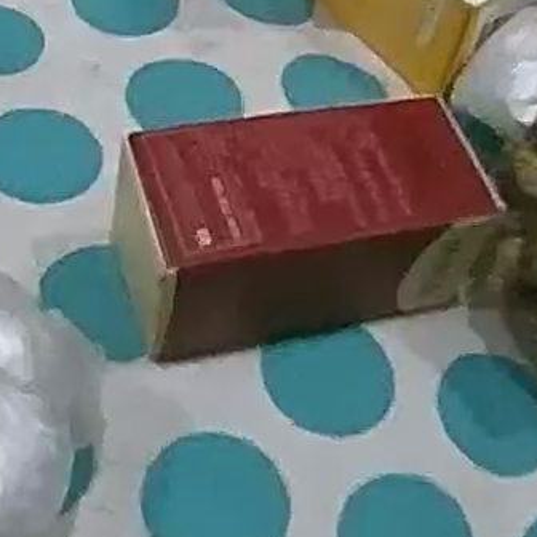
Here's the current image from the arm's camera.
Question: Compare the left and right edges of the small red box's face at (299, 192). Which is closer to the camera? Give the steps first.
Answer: Normal (right, down, forward): x=0.24, y=-0.52, z=-0.82
Result: Left

